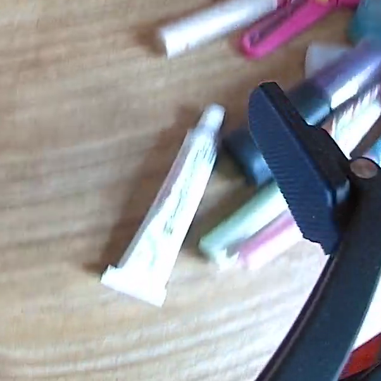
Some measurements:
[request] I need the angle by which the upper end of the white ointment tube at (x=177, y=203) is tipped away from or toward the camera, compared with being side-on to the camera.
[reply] 8° away from the camera
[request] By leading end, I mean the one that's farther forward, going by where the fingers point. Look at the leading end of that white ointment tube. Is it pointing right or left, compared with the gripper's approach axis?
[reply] right
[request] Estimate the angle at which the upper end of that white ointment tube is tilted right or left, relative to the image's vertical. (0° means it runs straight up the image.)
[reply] 24° right
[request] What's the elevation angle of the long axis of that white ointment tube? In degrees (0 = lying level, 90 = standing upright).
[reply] 3°
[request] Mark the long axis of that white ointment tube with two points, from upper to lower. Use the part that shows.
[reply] (x=217, y=105) and (x=130, y=296)
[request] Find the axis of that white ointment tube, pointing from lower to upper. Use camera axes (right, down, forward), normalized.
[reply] (0.36, -0.92, 0.17)
